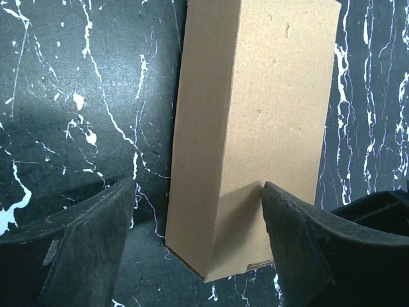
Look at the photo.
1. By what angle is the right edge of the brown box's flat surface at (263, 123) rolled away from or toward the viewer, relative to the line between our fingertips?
Away by 32°
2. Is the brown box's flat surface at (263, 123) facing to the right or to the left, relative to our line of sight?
Right
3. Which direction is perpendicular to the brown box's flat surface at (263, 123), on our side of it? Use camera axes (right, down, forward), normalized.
(0.54, 0.13, -0.83)
